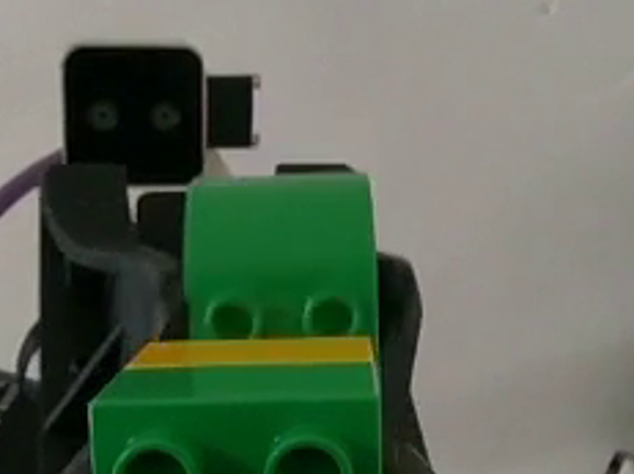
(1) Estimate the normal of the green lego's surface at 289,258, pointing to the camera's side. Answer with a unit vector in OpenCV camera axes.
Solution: (-0.04, -0.37, -0.93)
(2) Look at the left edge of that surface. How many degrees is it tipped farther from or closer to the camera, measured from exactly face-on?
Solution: Farther by 4°
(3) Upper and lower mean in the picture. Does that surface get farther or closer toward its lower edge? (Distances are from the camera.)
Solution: Closer
